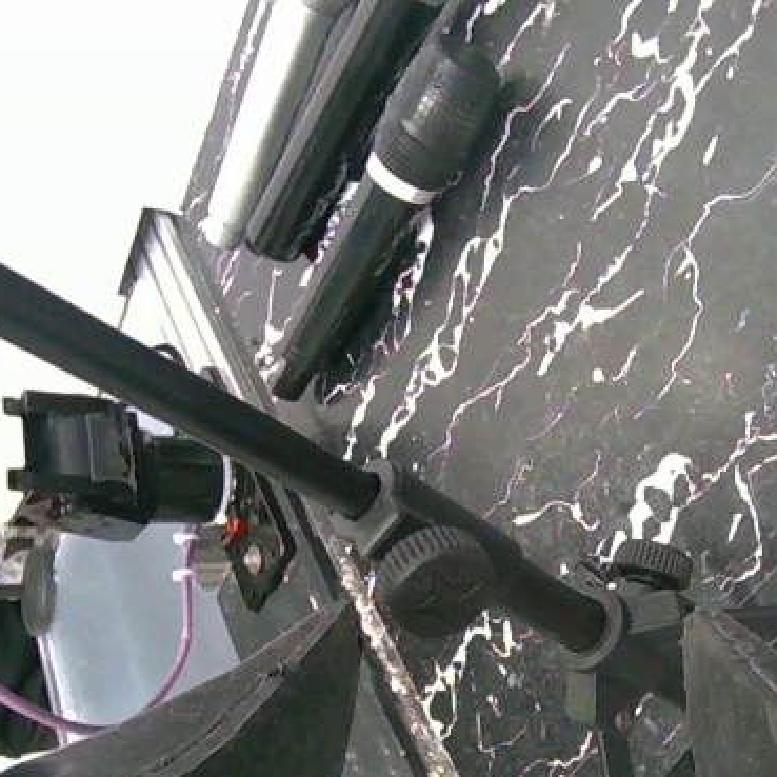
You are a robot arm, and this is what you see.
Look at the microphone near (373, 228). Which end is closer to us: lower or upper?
Upper
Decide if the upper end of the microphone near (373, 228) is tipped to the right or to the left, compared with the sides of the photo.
Right
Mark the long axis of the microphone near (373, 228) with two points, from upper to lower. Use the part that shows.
(473, 45) and (281, 397)
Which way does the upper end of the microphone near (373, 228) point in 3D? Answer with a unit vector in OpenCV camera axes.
[0.43, -0.64, -0.64]
